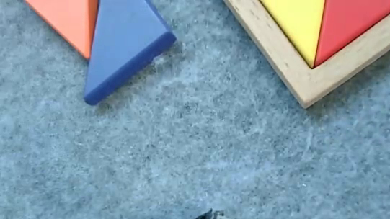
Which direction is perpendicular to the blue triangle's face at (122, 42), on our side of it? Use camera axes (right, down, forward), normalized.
(-0.26, -0.23, -0.94)
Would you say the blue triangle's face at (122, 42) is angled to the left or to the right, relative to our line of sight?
left
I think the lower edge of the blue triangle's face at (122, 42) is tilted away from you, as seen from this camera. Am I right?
no
